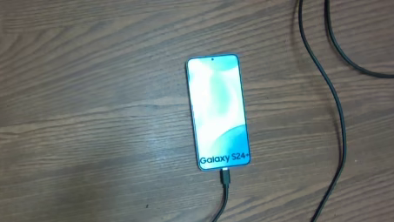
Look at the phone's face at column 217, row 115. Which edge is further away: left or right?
the right edge

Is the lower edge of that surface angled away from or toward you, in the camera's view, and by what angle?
toward me by 8°

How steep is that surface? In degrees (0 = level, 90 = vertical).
2°

